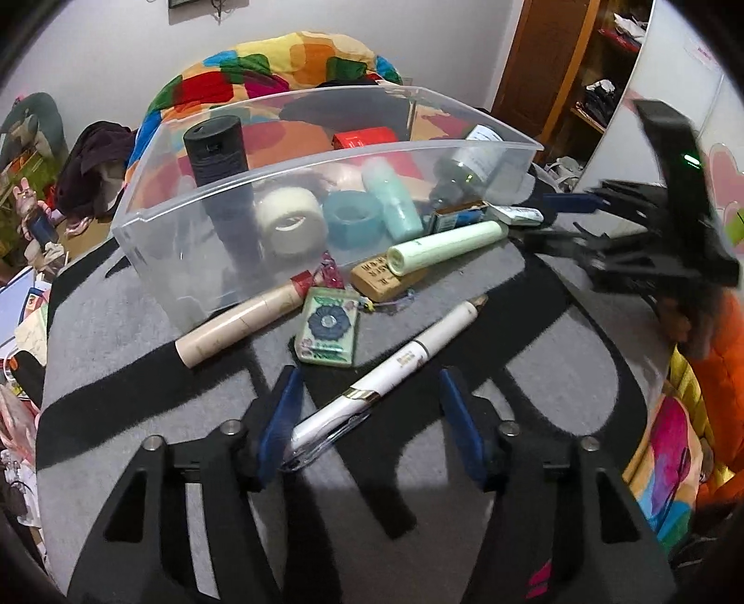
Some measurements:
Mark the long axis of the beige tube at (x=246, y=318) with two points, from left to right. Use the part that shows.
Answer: (x=179, y=356) and (x=315, y=282)
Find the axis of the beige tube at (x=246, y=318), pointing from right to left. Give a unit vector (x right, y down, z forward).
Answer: (-0.79, 0.45, -0.42)
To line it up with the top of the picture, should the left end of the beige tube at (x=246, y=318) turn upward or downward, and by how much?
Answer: turn it up by 28 degrees
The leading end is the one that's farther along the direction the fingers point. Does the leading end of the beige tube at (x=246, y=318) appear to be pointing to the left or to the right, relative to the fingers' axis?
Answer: right
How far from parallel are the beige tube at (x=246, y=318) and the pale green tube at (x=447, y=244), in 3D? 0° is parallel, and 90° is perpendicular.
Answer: 7 degrees
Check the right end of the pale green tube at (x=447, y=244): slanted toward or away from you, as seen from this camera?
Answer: away
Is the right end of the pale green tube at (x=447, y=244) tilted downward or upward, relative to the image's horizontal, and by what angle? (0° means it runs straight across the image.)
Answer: up by 19 degrees
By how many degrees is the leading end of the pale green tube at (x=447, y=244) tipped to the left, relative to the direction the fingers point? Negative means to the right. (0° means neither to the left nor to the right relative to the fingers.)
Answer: -55
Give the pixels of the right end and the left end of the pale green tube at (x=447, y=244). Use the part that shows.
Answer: (x=506, y=224) and (x=388, y=265)
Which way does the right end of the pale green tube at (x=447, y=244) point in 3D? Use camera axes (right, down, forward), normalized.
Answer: (0.80, -0.35, 0.50)
